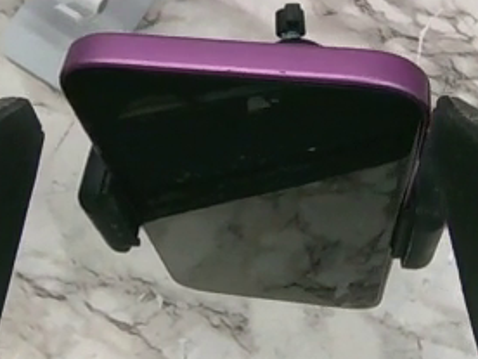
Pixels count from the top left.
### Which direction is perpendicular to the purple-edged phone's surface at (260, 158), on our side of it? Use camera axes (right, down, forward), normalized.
(-0.10, 0.89, -0.45)

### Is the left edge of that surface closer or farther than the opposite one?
Farther

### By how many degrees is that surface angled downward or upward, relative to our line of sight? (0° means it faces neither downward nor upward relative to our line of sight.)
61° down

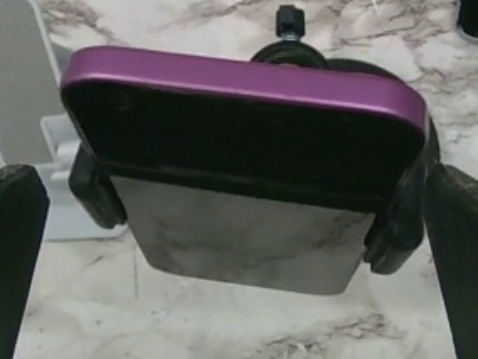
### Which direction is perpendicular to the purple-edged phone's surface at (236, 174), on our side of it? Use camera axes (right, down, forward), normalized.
(-0.14, 0.91, -0.39)

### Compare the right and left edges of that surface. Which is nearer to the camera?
Right

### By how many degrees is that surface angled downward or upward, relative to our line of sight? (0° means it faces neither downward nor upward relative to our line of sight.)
66° down

